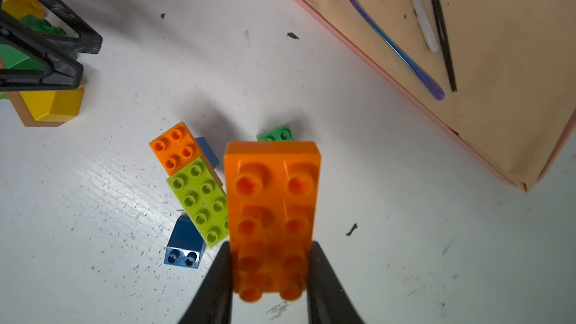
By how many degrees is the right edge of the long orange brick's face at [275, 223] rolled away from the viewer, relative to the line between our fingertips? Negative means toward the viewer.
2
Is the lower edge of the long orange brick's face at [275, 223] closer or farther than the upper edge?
Farther
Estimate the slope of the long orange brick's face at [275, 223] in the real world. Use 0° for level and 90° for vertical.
14 degrees
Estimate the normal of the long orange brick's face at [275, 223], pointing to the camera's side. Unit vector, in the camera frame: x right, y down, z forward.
[0.13, 0.38, -0.92]
